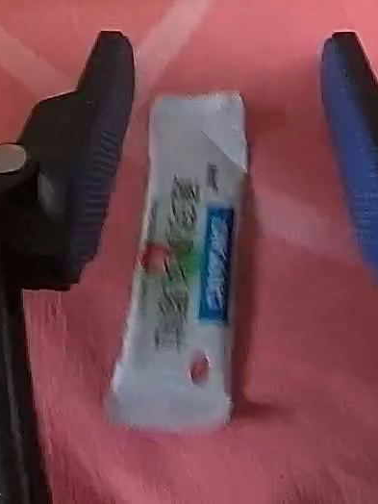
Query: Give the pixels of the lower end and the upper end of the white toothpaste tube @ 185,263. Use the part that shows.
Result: 165,432 and 205,89
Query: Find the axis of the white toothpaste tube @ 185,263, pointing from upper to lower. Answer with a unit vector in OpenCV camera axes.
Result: [-0.11, 0.96, -0.25]
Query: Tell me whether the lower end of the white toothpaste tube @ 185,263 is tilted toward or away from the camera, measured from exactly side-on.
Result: Toward.
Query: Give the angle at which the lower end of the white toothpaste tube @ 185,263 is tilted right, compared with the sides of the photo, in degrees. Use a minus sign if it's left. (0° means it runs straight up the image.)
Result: -7
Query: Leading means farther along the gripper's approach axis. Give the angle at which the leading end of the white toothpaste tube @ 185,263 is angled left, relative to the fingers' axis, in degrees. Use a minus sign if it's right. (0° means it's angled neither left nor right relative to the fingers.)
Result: -5
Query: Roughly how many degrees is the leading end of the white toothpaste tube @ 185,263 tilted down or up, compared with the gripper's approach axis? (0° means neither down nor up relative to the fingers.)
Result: Up by 25 deg.
